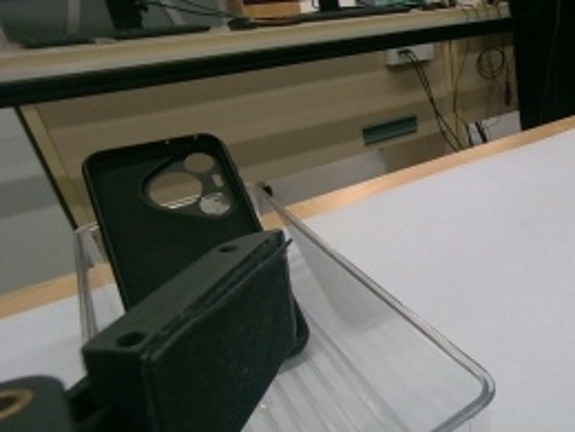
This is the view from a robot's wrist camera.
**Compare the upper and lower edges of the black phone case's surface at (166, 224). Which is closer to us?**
the lower edge

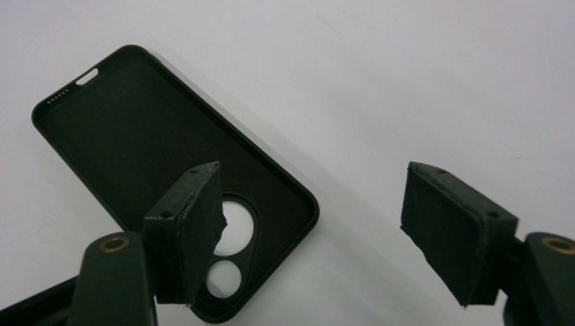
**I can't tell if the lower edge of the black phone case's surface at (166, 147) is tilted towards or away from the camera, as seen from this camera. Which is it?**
towards the camera

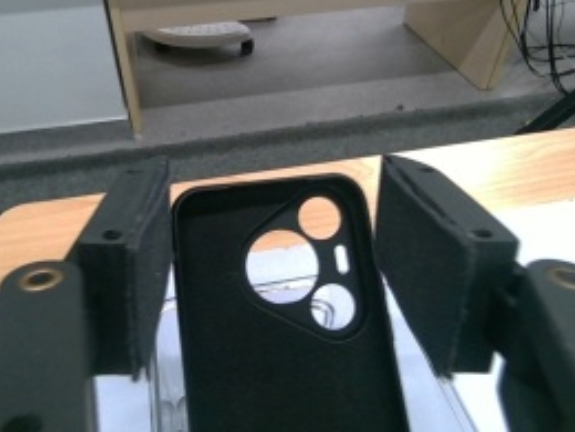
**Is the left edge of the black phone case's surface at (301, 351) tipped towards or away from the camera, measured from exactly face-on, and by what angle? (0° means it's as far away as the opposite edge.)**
towards the camera by 10 deg

